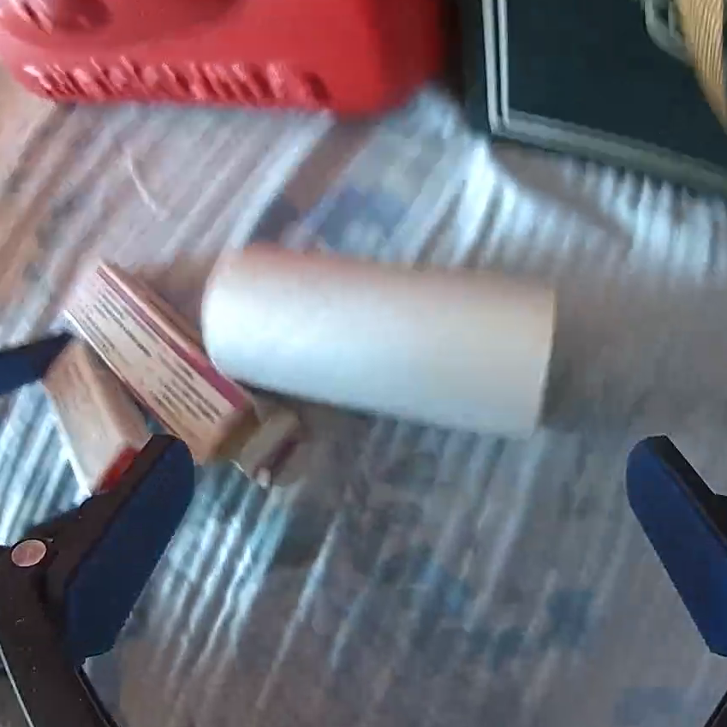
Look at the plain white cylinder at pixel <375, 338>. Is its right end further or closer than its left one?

closer

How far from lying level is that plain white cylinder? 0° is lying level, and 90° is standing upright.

0 degrees

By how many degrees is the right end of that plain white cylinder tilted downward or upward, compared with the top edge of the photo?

11 degrees down

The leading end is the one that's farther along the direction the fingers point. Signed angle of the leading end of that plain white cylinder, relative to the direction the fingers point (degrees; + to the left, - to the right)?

74

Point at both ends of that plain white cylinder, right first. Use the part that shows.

<548, 369> and <203, 302>

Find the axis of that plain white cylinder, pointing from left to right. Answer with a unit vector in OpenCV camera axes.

[0.94, 0.19, -0.30]

